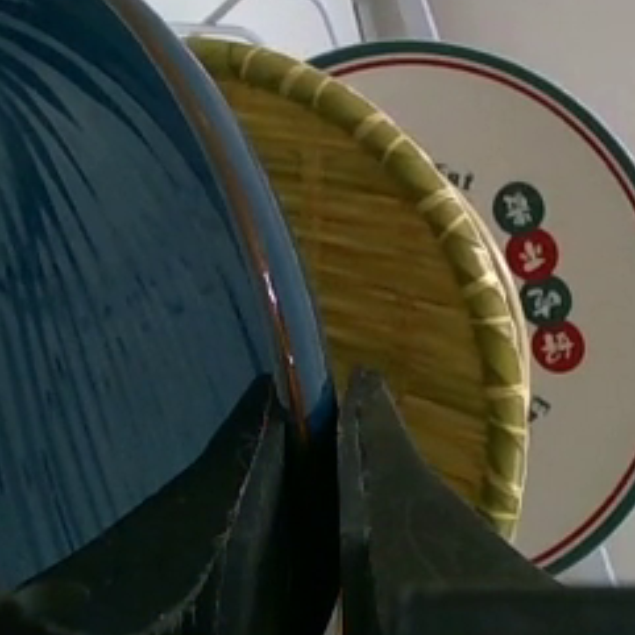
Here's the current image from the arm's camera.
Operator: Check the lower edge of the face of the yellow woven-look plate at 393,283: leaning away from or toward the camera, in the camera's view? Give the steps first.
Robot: Normal (right, down, forward): x=-0.63, y=0.21, z=-0.75
Result: away from the camera
